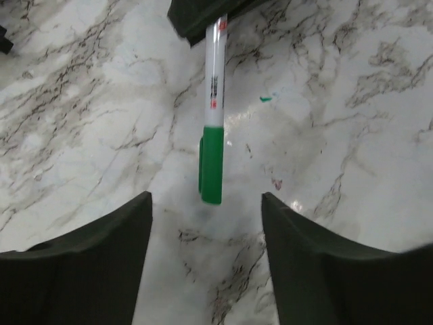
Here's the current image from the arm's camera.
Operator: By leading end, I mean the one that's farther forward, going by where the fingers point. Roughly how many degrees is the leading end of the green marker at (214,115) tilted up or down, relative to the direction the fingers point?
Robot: up by 48 deg
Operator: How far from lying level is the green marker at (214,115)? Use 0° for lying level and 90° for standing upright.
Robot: 17 deg
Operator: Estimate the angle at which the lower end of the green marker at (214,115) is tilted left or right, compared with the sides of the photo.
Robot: left by 1 deg
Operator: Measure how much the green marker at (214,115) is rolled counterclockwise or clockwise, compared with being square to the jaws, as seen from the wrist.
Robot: clockwise by 2 deg
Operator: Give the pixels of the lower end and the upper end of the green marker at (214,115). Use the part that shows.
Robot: (211,204) and (216,14)
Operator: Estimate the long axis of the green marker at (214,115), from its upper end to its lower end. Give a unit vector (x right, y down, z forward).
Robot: [-0.03, 0.99, 0.14]
